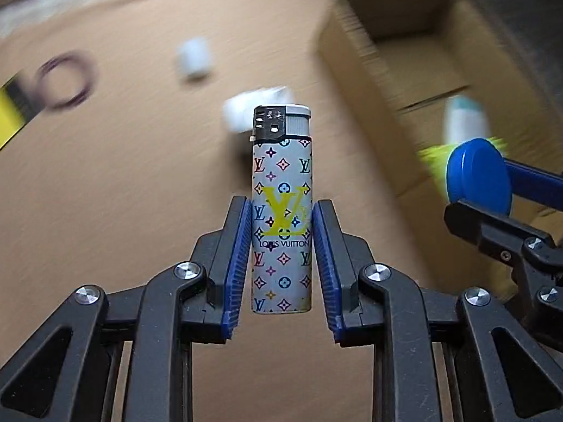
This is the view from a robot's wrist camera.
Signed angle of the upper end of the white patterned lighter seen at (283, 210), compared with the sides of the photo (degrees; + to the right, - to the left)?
1

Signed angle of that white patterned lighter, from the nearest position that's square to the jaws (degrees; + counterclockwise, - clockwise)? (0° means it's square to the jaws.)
0

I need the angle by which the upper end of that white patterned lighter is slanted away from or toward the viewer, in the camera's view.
3 degrees toward the viewer

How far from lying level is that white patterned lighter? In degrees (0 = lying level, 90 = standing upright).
15 degrees

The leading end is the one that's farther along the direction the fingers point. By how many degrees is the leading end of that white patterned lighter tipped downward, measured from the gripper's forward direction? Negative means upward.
-62

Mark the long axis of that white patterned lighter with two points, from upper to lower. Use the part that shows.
(284, 104) and (282, 314)

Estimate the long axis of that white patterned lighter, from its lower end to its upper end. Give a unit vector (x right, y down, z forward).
(0.01, -1.00, -0.06)

